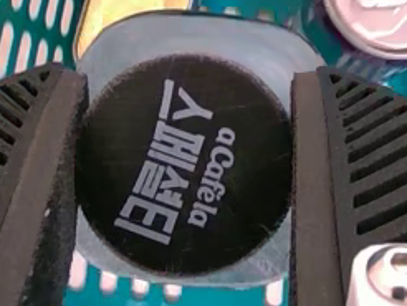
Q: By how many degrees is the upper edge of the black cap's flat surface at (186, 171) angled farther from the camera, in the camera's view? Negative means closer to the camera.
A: -2
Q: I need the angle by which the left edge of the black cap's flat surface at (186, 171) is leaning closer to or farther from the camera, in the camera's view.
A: farther from the camera by 5°
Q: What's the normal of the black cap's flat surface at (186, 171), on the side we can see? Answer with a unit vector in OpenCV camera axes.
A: x=-0.06, y=0.01, z=-1.00
